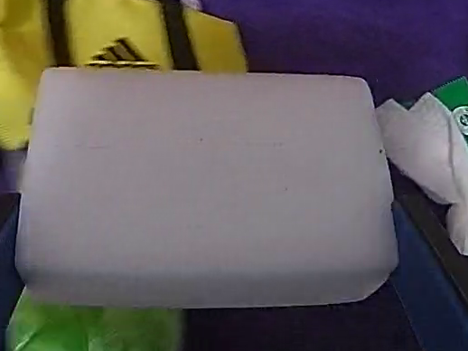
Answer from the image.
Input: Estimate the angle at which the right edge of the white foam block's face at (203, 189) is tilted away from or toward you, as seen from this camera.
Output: away from me by 3 degrees
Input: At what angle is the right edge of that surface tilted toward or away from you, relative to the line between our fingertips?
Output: away from me by 3 degrees
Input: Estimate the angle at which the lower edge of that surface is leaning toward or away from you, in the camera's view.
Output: toward me by 21 degrees
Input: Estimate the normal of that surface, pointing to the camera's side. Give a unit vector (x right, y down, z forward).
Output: x=0.10, y=-0.38, z=-0.92
